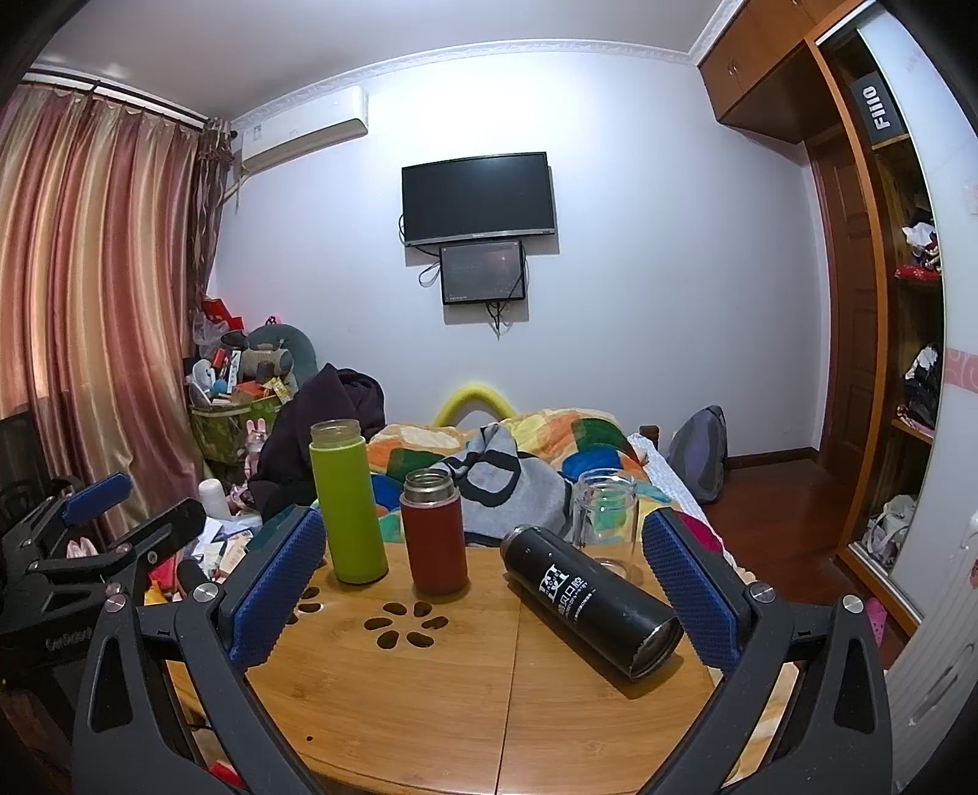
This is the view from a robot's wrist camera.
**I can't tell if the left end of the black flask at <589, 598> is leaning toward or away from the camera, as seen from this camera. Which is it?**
away

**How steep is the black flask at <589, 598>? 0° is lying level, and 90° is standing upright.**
0°

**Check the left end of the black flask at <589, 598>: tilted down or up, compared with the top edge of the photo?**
up

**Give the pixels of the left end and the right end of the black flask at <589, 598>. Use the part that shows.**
<509, 534> and <670, 656>

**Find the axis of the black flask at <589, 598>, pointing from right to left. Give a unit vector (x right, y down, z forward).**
[-0.45, -0.12, 0.88]

